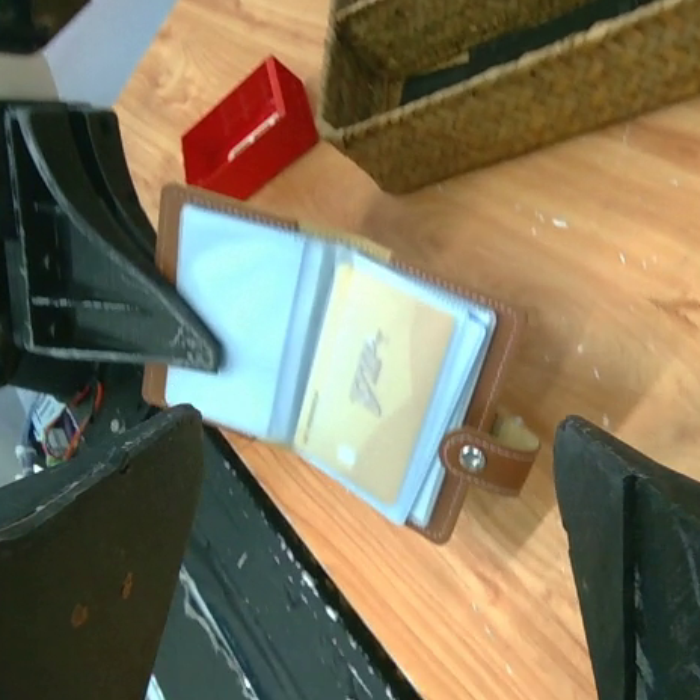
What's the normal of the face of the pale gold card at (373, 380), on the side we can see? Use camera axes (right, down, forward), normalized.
[-0.57, 0.23, -0.79]

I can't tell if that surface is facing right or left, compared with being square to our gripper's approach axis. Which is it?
left

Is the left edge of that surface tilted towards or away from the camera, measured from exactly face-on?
away

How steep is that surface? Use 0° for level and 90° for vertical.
30°

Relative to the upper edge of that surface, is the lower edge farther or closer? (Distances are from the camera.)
farther

